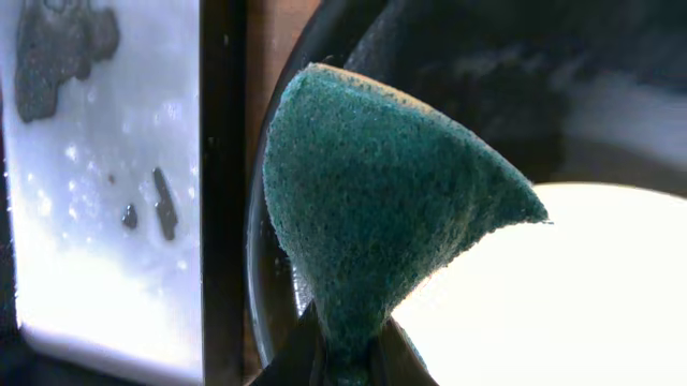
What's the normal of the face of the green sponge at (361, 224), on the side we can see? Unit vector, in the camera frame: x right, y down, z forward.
(-0.01, 0.05, -1.00)
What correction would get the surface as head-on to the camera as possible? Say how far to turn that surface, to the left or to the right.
turn it left by 2 degrees
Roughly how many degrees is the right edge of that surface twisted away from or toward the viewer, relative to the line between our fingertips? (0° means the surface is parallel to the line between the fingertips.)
0 degrees
